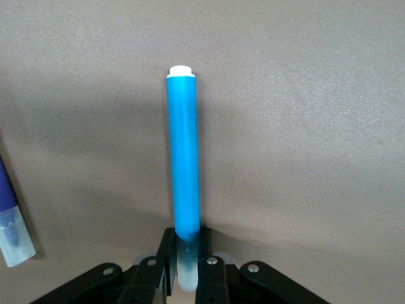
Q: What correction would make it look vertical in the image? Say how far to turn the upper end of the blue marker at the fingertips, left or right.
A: turn it 3 deg right
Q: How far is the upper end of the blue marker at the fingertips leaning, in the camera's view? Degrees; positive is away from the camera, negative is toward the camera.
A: -13
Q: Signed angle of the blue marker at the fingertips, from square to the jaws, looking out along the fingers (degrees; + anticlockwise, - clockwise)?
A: 2
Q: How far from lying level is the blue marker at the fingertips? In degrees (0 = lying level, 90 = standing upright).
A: 2 deg
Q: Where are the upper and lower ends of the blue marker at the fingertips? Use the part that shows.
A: (179,66) and (189,240)
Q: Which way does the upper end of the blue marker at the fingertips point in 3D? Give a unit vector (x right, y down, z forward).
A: (-0.04, -0.98, -0.20)
